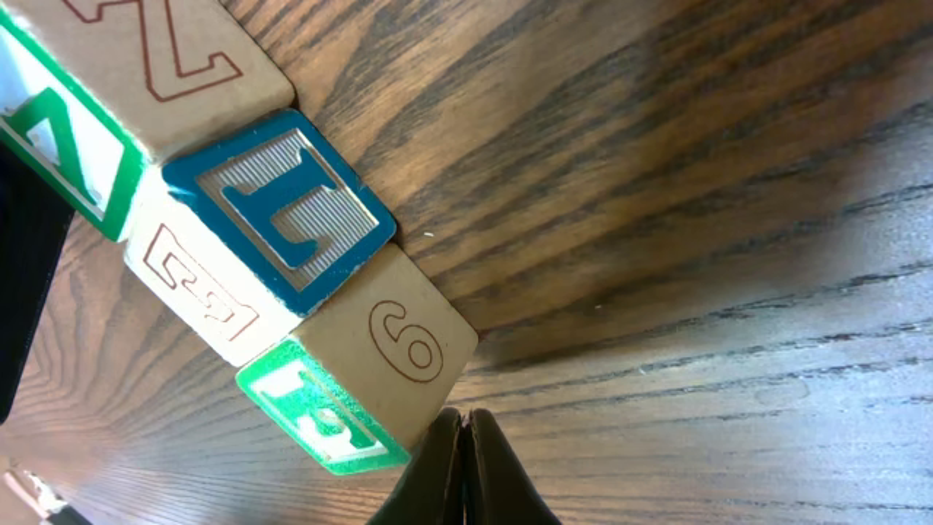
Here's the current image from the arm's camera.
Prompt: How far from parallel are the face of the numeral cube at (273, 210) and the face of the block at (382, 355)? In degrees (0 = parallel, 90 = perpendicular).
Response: 2°

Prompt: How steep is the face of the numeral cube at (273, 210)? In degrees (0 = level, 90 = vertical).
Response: 87°

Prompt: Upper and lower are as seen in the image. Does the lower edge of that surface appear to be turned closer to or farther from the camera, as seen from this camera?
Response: closer

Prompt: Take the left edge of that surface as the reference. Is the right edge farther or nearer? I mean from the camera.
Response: farther

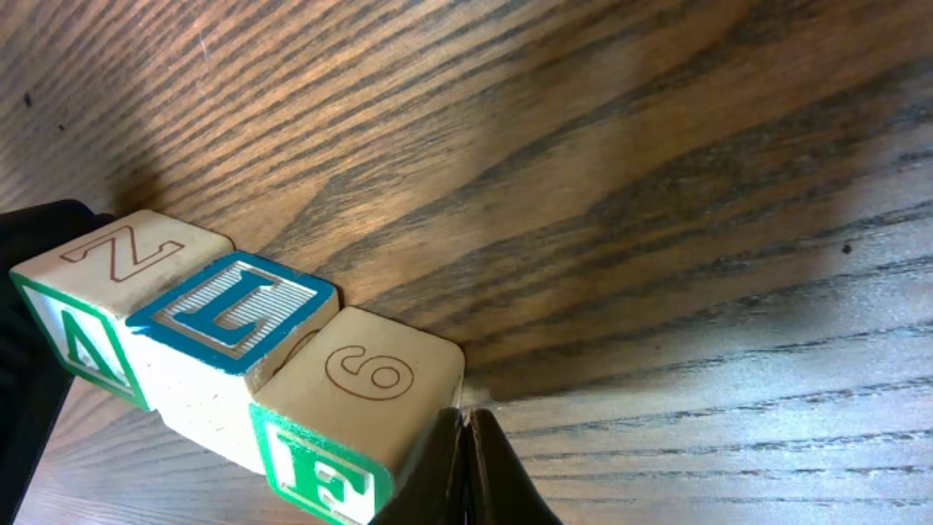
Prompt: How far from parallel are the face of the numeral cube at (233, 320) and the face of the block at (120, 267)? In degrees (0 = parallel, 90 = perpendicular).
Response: 3°

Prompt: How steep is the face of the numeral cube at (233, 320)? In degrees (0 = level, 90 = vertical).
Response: 88°

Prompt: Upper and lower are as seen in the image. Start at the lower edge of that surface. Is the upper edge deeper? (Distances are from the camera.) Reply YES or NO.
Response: YES

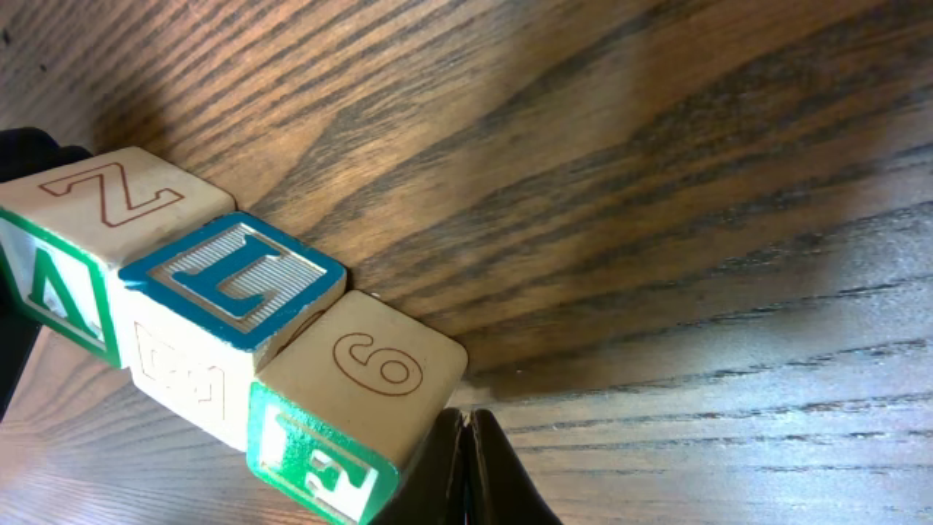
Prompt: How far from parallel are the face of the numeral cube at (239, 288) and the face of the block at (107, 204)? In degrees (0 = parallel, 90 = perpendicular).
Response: 4°

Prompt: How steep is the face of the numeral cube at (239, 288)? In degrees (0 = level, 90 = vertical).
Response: 90°

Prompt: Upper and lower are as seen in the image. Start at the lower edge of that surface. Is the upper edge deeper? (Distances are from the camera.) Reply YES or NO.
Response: YES

